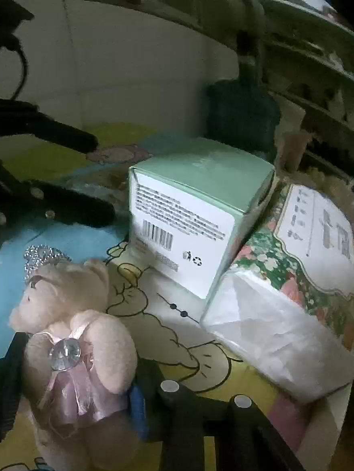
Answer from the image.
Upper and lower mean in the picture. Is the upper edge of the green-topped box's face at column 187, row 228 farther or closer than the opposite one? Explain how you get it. Normal (right, down, forward): [-0.53, 0.46, -0.72]
Result: Closer
